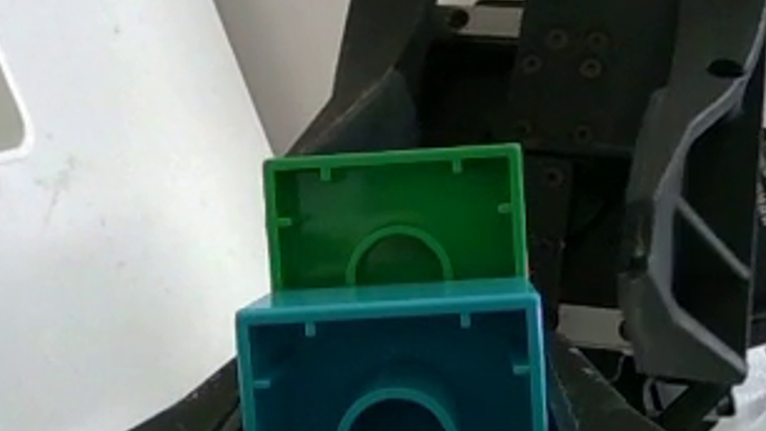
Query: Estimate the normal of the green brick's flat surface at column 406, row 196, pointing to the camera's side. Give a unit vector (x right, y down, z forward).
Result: (-0.06, 0.04, -1.00)
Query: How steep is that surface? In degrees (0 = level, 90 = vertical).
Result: 79 degrees
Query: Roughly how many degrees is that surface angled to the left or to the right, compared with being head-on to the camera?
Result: left by 2 degrees
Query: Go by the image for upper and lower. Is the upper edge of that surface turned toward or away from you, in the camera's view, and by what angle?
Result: toward by 1 degree
